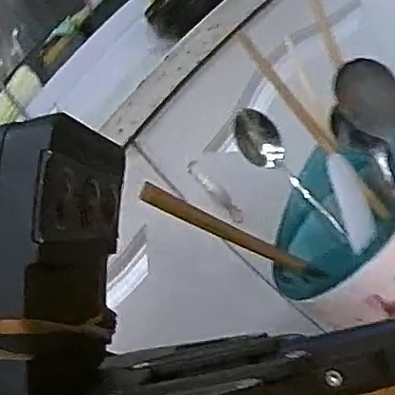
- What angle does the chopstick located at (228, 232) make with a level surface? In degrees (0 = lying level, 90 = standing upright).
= 71 degrees.
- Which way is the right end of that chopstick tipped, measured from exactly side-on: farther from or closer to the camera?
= Farther from the camera.
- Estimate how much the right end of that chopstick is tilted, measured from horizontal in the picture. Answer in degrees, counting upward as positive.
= -25
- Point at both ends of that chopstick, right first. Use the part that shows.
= (317, 273) and (141, 189)
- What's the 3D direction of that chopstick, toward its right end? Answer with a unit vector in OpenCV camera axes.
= (0.90, 0.41, 0.11)
